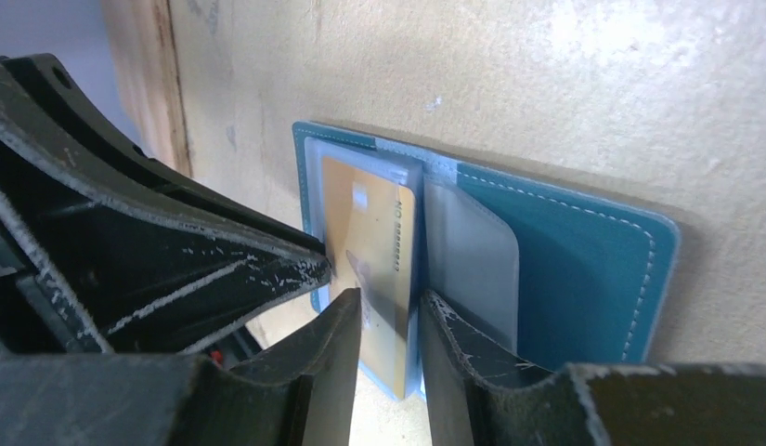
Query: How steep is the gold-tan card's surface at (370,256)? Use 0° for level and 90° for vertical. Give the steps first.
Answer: Normal (right, down, forward): (-0.75, 0.24, -0.62)
Up: (-0.77, 0.25, -0.59)
Result: 2 deg
